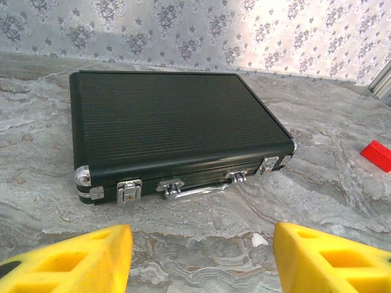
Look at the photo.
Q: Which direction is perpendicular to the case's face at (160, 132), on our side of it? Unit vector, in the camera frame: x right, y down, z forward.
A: [0.22, -0.68, -0.70]
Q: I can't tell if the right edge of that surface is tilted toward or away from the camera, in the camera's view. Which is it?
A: Away.
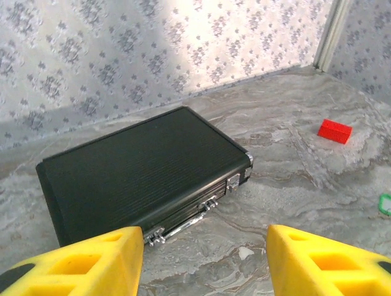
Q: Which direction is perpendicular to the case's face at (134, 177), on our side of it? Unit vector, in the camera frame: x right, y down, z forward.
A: [-0.01, -0.74, -0.67]
